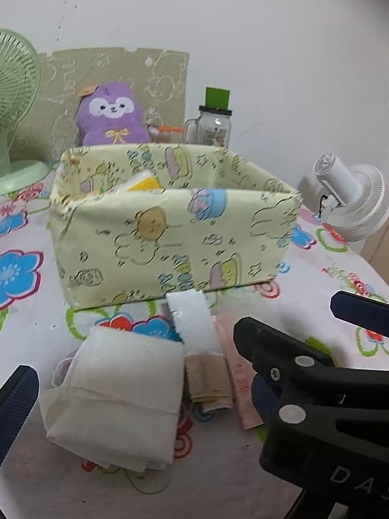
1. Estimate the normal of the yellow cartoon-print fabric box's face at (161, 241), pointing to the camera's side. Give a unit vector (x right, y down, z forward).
[0.37, 0.62, -0.69]
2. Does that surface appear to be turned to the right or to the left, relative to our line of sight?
to the right
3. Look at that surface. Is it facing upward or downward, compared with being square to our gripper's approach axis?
downward
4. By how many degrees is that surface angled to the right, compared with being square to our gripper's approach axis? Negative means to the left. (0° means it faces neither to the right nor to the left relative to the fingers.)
15
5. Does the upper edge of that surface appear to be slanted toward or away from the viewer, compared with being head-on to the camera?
toward the viewer
